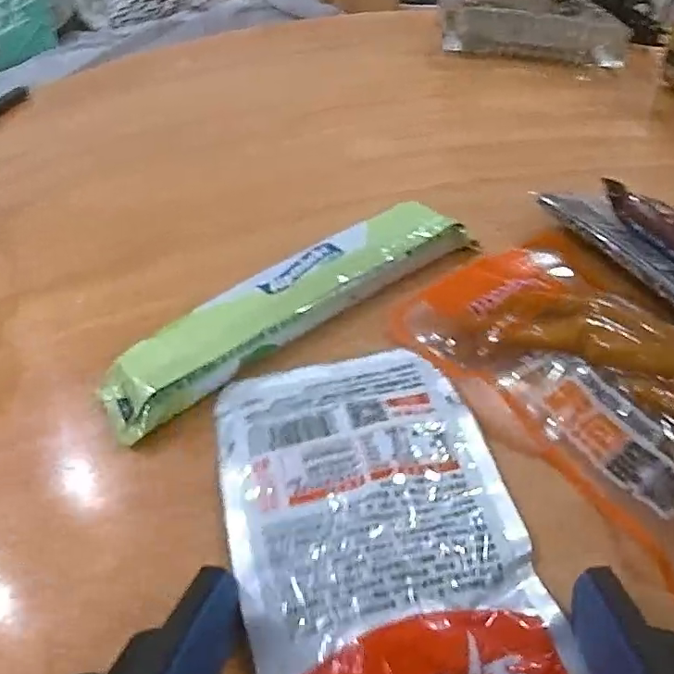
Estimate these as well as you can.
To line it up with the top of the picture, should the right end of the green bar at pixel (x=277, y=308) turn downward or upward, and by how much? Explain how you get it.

Ends: right (x=459, y=213); left (x=104, y=416)
Result: Turn it 30 deg down

